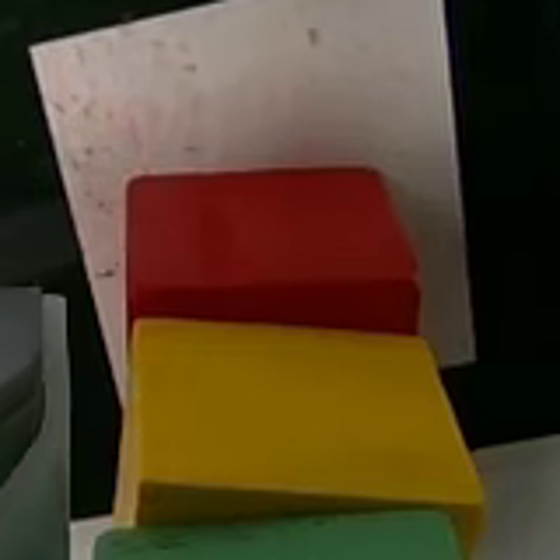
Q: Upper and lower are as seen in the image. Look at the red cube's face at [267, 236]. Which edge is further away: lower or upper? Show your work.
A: Normal (right, down, forward): (0.01, -0.89, -0.46)
Result: the upper edge
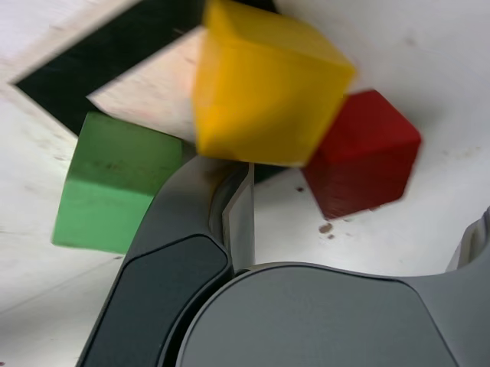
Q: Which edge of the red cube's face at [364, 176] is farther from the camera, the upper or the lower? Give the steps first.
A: Normal (right, down, forward): (0.22, 0.69, -0.69)
Result: the lower edge
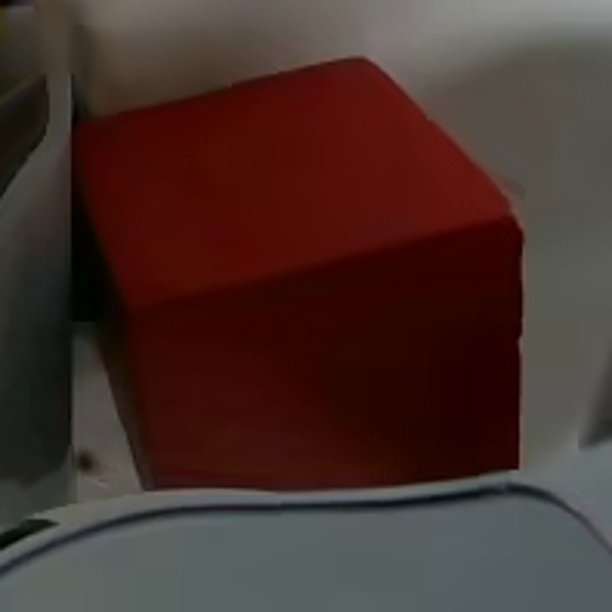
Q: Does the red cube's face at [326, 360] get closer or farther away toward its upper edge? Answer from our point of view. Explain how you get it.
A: Normal (right, down, forward): (0.31, 0.46, -0.83)
Result: closer
